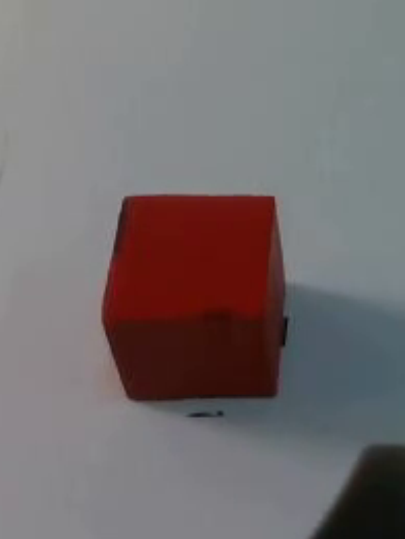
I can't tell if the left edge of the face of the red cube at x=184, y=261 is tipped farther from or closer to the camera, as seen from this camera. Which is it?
Farther from the camera.

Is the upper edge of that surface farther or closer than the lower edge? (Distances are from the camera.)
Farther.

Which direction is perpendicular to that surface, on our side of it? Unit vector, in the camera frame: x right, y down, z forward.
x=-0.11, y=-0.60, z=-0.79

